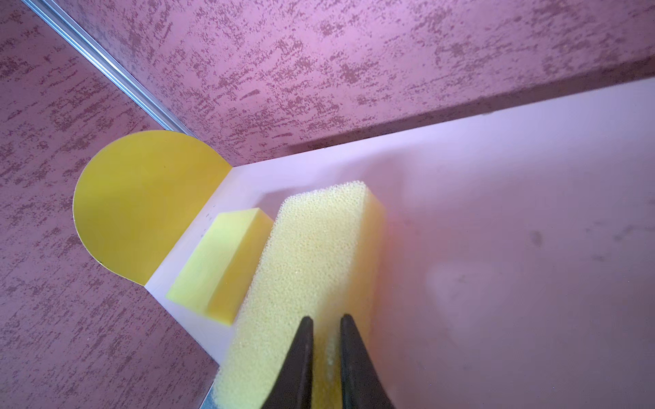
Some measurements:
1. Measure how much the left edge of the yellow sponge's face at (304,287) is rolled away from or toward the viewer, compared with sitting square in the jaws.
33° away
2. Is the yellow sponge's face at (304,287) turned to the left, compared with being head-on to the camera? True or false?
true
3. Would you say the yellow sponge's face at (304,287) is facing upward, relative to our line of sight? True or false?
true
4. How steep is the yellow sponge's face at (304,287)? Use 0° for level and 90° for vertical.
4°
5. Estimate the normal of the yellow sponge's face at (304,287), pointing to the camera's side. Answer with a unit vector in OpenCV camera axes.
x=-0.52, y=-0.55, z=-0.66
